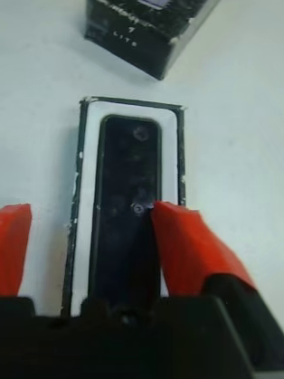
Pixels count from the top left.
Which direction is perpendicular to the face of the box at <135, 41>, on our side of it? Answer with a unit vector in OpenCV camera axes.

x=-0.50, y=0.73, z=-0.46

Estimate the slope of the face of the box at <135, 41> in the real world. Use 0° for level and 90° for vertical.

88°

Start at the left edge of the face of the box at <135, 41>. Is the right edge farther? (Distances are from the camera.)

No

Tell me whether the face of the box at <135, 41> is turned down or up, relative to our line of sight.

Down

